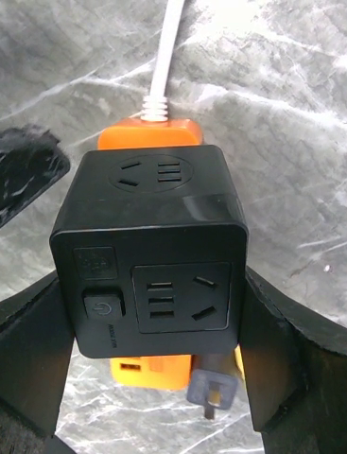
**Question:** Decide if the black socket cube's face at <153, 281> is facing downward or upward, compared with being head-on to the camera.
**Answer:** down

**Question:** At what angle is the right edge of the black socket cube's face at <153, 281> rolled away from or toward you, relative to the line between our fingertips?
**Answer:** away by 1°

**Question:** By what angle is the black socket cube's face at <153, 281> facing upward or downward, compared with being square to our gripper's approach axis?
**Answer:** up by 20°

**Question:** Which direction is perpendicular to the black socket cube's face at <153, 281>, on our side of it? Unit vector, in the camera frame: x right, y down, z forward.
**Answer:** (0.02, 0.51, -0.86)

